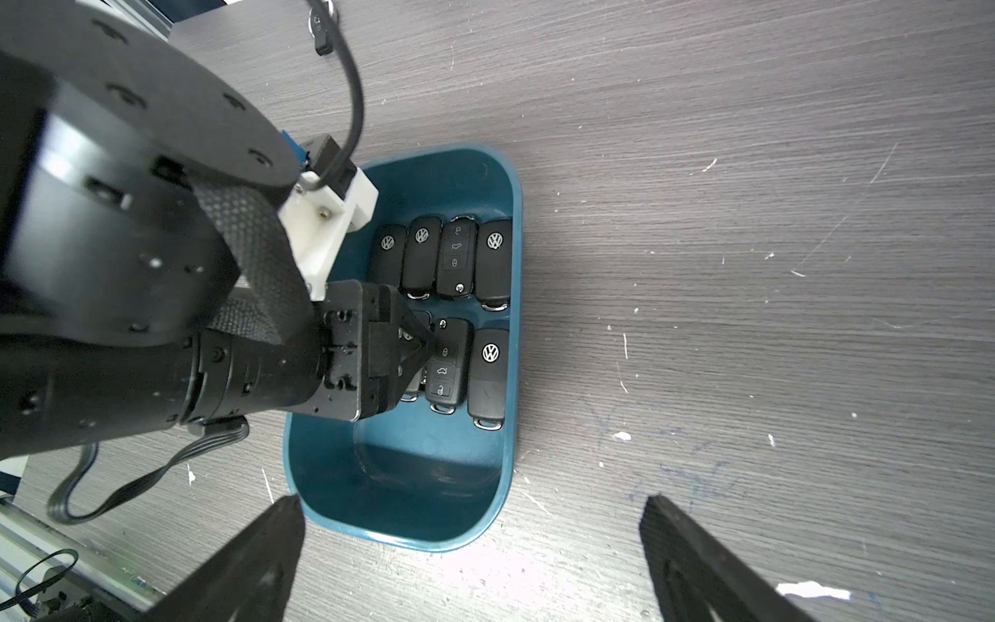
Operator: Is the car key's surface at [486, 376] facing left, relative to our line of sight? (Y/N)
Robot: Y
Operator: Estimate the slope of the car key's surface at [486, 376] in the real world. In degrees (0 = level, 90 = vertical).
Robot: 5°.
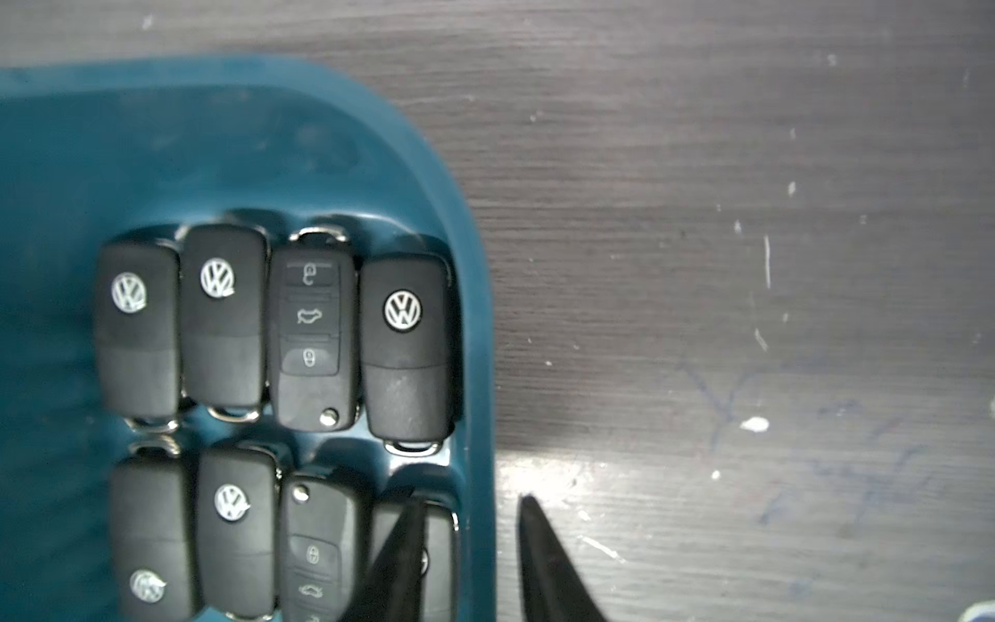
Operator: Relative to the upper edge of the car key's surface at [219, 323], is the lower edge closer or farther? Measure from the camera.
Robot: Farther.
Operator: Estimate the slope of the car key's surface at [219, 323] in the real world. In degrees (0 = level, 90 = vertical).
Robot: 1°.
